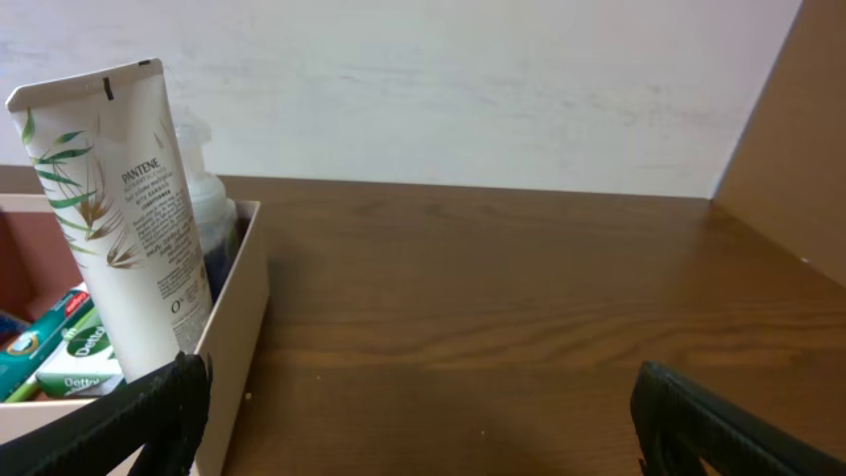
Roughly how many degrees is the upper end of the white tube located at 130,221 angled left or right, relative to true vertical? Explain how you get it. Ends: upper 82,61; lower 174,365
Axis, lower to upper (right, down, forward): (-0.01, -0.92, -0.40)
Up: (0.09, -0.86, -0.50)
Result: Left by 1°.
